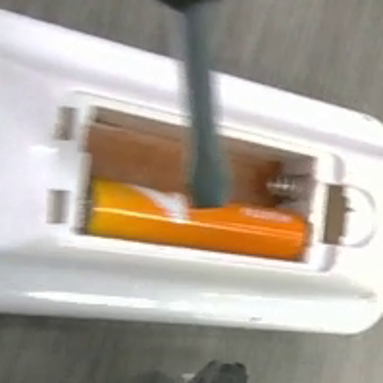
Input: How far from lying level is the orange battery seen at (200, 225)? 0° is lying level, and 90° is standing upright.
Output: 3°
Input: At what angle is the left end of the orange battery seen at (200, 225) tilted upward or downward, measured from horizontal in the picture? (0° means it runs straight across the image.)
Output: Up by 8°
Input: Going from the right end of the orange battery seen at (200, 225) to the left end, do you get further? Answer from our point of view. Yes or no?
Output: No
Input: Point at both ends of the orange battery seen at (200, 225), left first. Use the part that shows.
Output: (87, 209) and (307, 241)
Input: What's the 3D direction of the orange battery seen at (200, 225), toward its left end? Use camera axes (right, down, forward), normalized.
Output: x=-0.87, y=-0.15, z=-0.47
